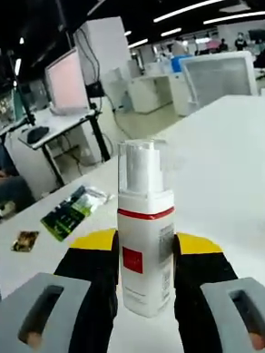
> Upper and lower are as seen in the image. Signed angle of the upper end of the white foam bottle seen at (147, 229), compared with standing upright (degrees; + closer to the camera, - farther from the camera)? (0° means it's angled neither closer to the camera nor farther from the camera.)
-24
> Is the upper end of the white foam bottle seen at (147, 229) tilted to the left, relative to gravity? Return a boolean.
False
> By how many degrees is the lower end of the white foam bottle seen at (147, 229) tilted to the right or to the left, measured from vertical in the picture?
3 deg to the right.
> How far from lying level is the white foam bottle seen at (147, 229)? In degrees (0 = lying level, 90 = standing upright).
61 deg.
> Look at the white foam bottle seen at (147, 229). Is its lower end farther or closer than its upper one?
Farther.
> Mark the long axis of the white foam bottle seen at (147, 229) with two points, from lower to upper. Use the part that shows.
(152, 317) and (141, 139)
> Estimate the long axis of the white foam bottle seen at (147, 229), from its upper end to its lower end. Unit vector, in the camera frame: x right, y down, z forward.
[0.06, 0.99, 0.10]
